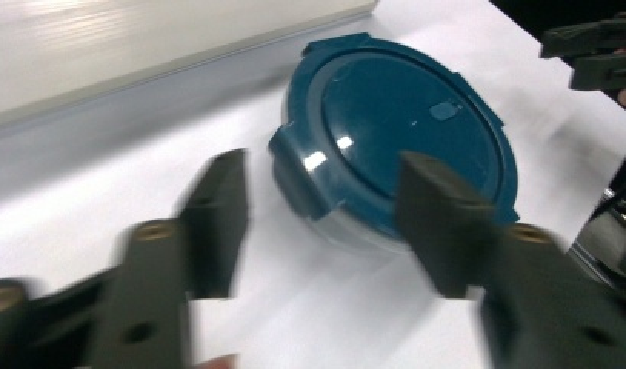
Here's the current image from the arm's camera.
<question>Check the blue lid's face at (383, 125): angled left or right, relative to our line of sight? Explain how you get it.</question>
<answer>Normal (right, down, forward): [0.31, -0.46, -0.83]
Result: Right.</answer>
